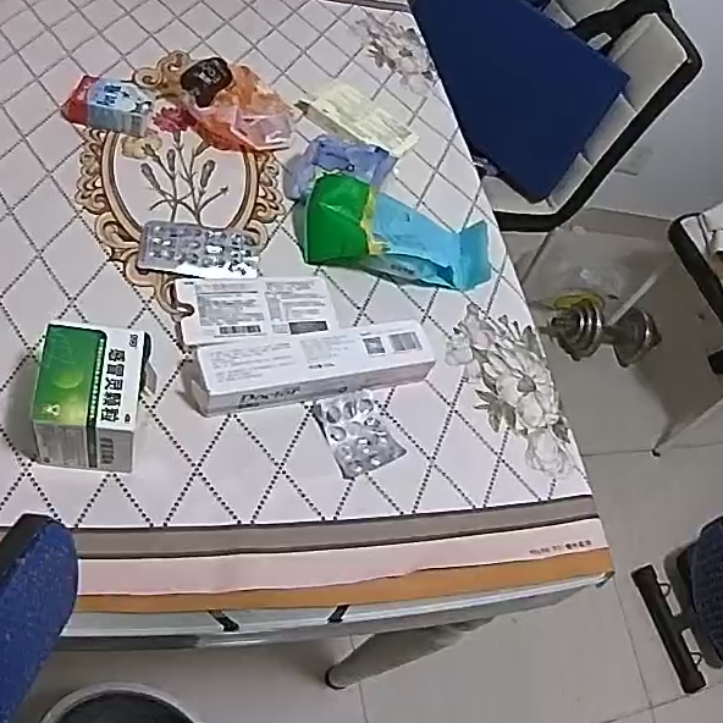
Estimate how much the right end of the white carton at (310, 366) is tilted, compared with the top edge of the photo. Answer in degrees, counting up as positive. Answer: 8
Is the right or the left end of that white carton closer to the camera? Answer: left
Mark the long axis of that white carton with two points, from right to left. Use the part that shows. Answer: (436, 349) and (185, 382)
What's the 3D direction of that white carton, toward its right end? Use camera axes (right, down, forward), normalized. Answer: (0.91, -0.12, 0.40)
